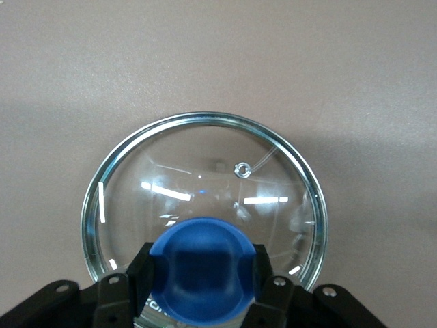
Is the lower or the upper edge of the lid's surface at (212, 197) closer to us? Upper
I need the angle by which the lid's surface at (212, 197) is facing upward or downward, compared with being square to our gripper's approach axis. Down by 3 degrees
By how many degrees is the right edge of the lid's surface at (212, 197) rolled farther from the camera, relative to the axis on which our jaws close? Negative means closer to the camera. 0
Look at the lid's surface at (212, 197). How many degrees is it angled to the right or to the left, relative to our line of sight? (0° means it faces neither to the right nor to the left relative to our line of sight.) Left by 2 degrees
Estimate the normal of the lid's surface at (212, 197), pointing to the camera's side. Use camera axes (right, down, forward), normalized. (-0.01, 0.13, -0.99)
